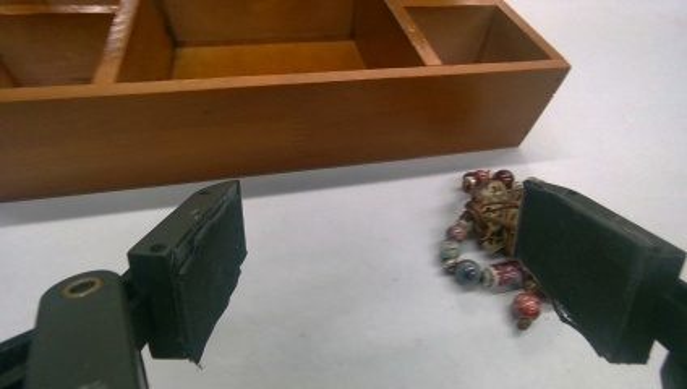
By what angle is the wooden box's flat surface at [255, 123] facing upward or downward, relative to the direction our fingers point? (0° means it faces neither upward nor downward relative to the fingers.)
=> 35 degrees down
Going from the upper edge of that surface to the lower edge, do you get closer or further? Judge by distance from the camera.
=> further
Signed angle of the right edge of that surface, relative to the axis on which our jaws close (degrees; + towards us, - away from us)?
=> -12
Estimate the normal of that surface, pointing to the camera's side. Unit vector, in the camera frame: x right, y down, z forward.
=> (0.21, 0.78, -0.59)
